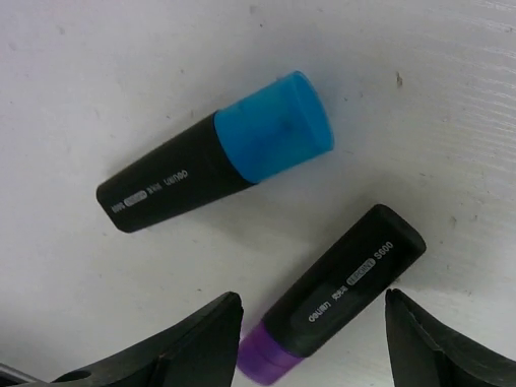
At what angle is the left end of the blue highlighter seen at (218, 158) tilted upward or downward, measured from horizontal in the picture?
26 deg down
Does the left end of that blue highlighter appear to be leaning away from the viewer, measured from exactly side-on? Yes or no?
yes
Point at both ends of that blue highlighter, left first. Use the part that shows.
(106, 214) and (322, 106)
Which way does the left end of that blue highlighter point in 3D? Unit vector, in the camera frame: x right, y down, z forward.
[-0.76, 0.32, 0.57]
